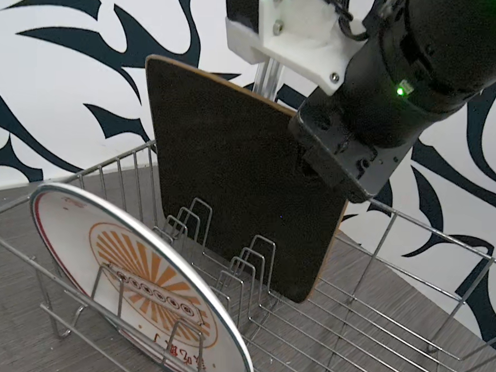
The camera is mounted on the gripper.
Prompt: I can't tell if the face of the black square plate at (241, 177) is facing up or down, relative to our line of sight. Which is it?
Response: down

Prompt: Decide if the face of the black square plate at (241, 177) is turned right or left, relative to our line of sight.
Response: left

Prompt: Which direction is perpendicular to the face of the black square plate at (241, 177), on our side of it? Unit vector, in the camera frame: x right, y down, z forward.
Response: x=-0.54, y=0.50, z=-0.68

